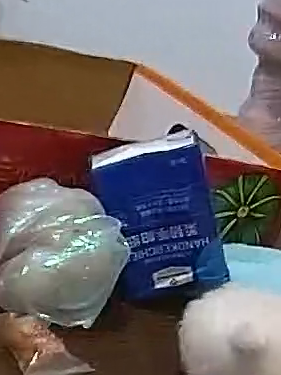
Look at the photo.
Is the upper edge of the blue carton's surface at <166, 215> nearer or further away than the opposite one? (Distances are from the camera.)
Nearer
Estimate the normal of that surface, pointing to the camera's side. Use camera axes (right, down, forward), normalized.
x=0.02, y=0.36, z=-0.93
